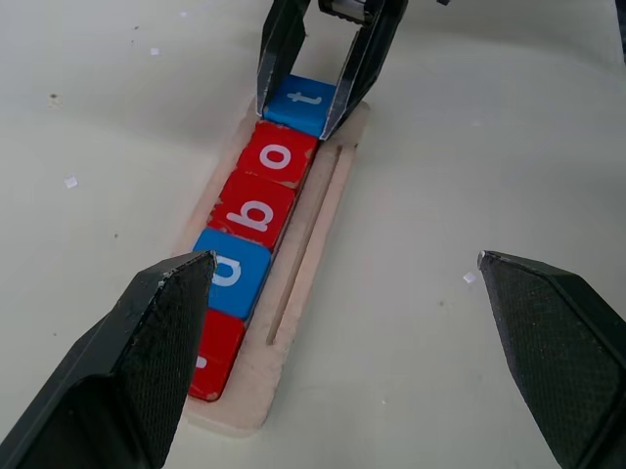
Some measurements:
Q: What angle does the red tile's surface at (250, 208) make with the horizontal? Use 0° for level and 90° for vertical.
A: 4°
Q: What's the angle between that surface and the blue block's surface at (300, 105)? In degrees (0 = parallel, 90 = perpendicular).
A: 2°
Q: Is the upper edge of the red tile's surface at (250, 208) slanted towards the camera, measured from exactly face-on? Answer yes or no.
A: No
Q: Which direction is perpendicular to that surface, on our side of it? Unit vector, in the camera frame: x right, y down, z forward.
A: (0.13, -0.41, -0.90)
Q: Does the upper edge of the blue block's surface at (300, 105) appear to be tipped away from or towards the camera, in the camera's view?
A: Away
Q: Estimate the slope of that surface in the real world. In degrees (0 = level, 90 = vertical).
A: 2°
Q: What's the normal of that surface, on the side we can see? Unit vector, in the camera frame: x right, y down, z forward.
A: (0.10, -0.41, -0.91)
